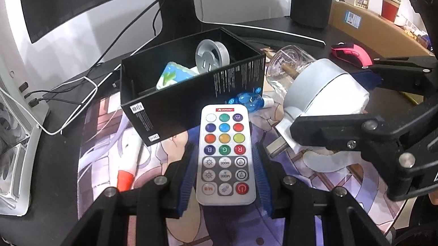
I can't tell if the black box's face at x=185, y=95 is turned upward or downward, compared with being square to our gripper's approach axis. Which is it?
down

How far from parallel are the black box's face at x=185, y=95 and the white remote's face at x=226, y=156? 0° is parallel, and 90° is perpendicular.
82°

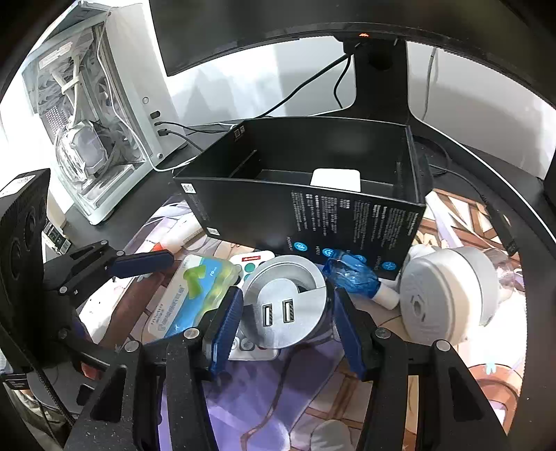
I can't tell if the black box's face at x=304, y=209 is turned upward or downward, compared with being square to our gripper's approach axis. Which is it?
down

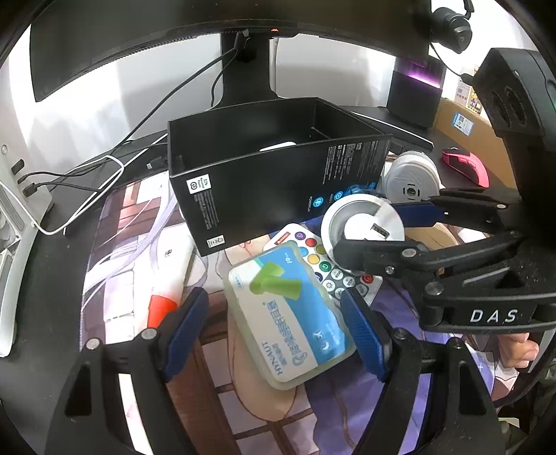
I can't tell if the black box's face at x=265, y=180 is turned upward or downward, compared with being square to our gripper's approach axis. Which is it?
down

